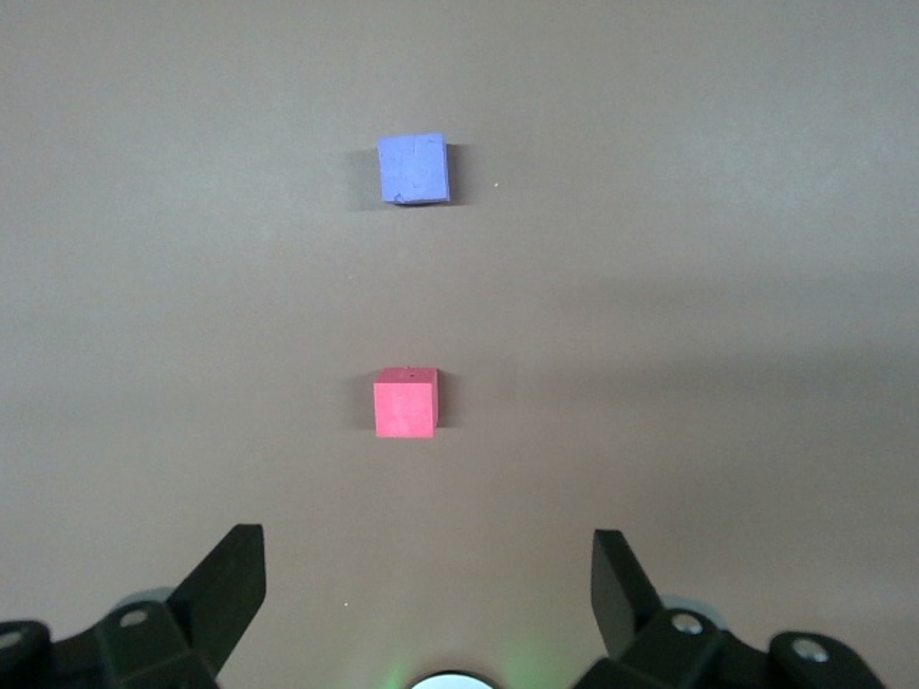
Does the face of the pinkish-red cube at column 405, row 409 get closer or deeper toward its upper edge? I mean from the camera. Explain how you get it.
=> Normal (right, down, forward): [-0.07, 0.20, -0.98]
Result: closer
